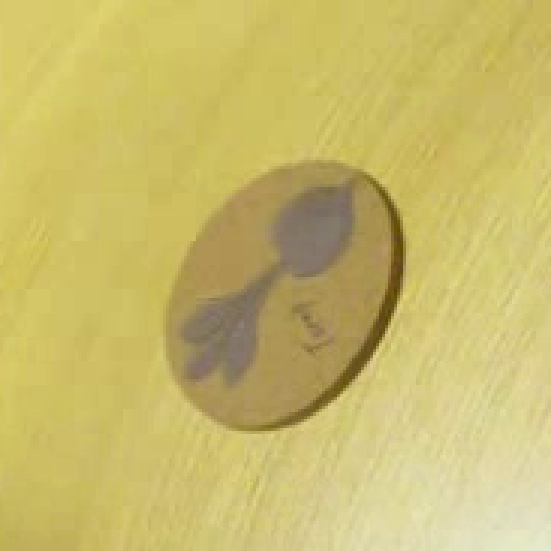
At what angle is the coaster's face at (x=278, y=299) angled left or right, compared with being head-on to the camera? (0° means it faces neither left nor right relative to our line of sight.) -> 41 degrees left
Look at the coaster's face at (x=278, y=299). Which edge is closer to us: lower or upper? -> the lower edge
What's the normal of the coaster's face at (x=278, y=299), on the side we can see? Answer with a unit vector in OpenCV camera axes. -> (-0.61, -0.40, -0.68)
